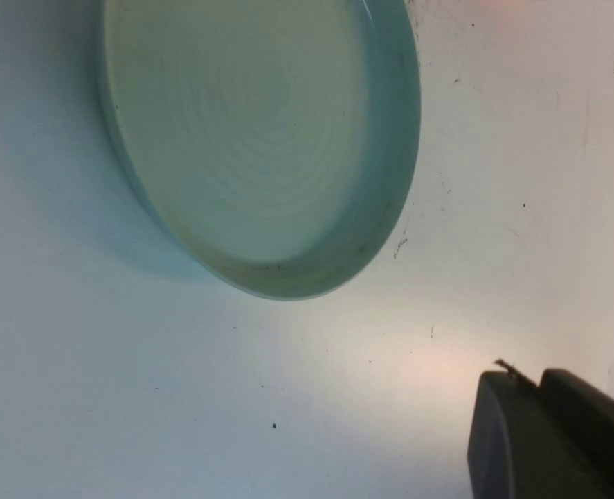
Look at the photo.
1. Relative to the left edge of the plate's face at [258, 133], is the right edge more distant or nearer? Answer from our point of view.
more distant
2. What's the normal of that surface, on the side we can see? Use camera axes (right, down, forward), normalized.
x=0.73, y=0.06, z=-0.68
